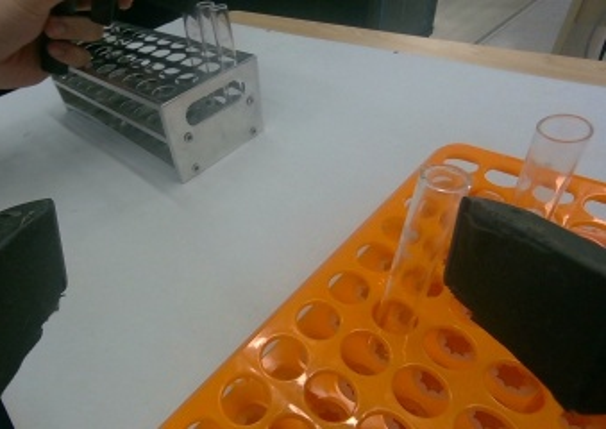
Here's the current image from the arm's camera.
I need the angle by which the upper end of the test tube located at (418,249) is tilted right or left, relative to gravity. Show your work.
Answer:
Ends: upper (450,165); lower (388,331)
Axis, lower to upper (right, down, forward): (0.05, -0.74, -0.67)
Up: (-0.02, -0.72, -0.70)
Result: Right by 3°
